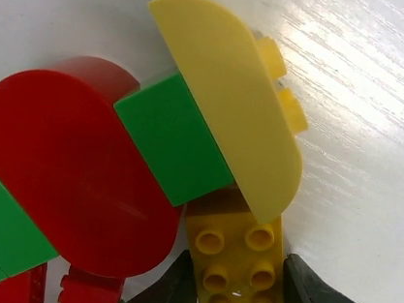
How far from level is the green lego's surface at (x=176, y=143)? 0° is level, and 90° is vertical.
2°
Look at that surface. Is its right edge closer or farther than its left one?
Closer
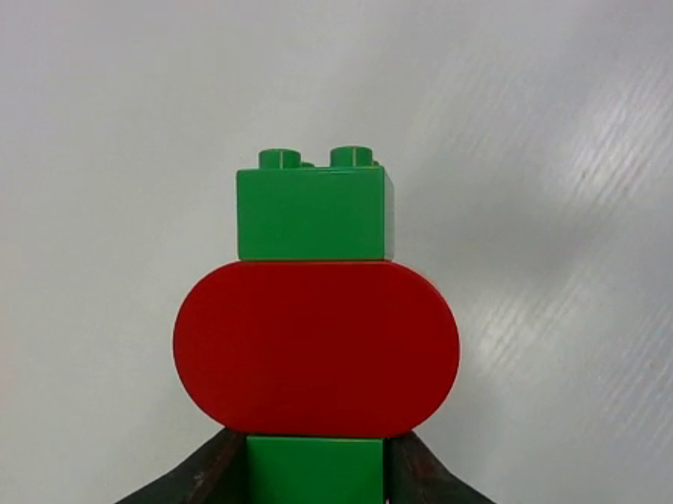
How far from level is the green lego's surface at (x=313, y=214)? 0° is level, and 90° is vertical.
12°
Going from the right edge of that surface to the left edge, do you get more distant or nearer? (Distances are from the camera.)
More distant
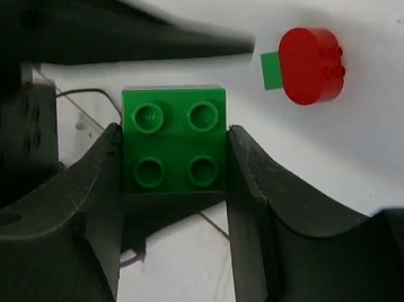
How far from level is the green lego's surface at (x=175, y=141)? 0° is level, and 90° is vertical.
51°
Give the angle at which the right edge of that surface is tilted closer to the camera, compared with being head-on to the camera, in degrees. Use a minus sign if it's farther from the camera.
-2
